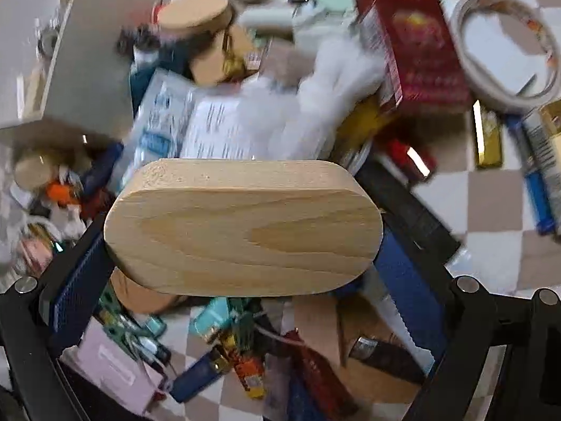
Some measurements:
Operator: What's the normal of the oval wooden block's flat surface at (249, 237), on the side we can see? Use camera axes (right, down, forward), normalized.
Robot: [0.11, 0.56, -0.82]
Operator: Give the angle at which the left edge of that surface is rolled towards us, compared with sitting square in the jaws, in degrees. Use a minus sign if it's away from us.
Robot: 1
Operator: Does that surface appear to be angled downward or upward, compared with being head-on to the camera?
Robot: Down
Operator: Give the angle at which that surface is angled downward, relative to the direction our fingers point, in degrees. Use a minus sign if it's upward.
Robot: 4
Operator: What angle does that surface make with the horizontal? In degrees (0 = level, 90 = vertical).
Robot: 44°
